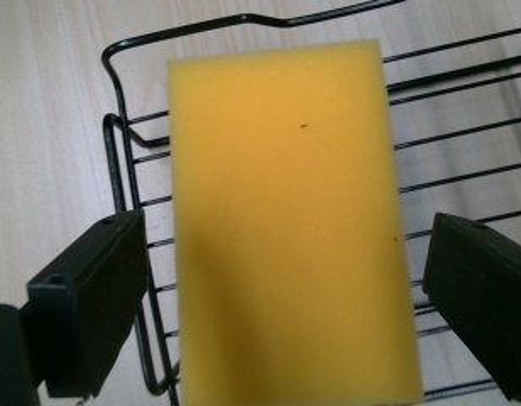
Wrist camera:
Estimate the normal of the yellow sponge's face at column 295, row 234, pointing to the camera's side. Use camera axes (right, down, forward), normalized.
(-0.06, -0.12, -0.99)

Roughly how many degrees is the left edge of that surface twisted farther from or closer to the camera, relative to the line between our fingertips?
5° farther.

